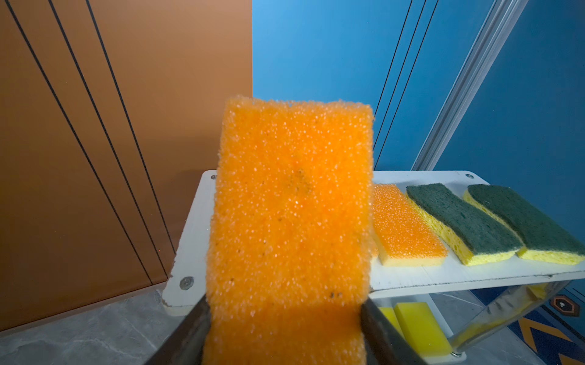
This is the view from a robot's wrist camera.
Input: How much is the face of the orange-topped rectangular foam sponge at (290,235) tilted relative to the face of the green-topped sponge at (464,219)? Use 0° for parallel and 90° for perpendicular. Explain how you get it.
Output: Normal (right, down, forward): (0.03, -0.16, -0.99)
Other normal: (0.08, -0.80, -0.59)
Result: 44 deg
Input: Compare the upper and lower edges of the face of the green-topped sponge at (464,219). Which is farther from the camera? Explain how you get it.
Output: Normal (right, down, forward): (0.08, -0.80, -0.59)
Result: upper
